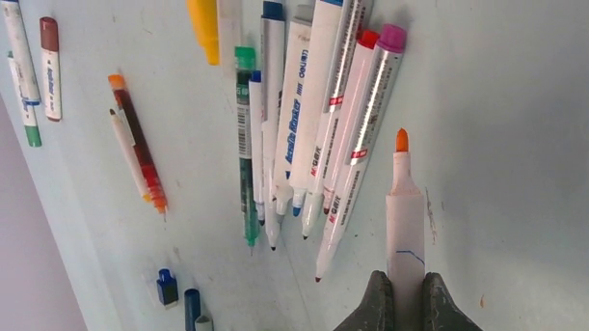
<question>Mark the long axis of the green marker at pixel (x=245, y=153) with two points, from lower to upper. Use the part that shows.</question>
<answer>(x=251, y=252) and (x=240, y=46)</answer>
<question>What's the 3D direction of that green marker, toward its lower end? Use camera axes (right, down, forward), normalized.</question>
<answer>[-0.02, 0.95, 0.32]</answer>
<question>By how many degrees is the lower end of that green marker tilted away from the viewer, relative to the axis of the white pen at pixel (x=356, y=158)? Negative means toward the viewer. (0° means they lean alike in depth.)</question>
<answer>-12</answer>
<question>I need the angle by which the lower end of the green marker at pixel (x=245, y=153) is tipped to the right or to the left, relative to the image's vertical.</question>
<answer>3 degrees to the right</answer>
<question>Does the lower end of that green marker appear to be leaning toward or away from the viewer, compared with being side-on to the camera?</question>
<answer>Away from the viewer</answer>
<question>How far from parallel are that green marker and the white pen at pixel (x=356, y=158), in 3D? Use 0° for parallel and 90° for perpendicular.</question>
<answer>15 degrees</answer>
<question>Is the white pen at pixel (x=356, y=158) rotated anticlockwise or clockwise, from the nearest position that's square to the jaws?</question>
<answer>Clockwise</answer>
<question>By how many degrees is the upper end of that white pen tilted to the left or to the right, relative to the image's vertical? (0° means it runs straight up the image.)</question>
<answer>18 degrees to the right</answer>
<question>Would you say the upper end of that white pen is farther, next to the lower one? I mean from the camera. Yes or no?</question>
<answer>No</answer>
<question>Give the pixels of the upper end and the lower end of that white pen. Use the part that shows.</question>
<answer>(x=398, y=27) and (x=318, y=281)</answer>
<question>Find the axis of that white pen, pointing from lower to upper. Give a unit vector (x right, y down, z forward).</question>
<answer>[0.20, -0.85, -0.49]</answer>
